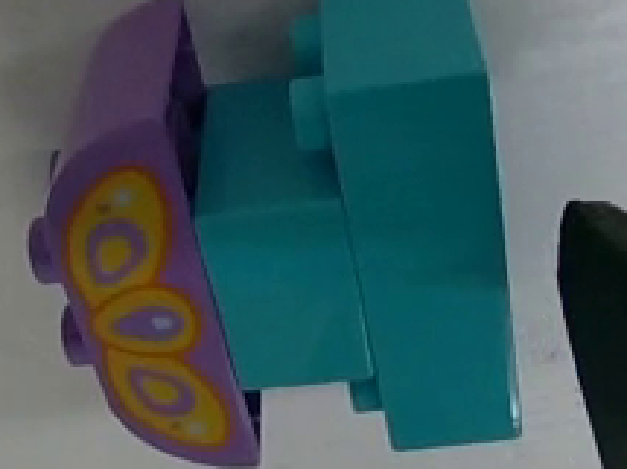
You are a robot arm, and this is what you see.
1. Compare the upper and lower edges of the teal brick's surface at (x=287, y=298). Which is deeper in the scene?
Lower
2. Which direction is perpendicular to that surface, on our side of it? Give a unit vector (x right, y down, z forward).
(-0.02, 0.61, -0.80)
